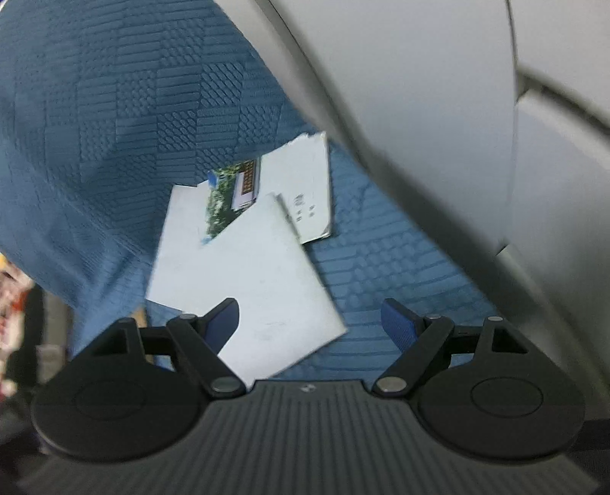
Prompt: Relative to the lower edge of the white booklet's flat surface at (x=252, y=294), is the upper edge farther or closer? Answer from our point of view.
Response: Farther

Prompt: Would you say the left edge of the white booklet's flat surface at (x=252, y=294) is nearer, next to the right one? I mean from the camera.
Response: No

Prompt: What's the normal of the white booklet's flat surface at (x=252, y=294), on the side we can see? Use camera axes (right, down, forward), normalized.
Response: x=-0.51, y=-0.42, z=-0.75

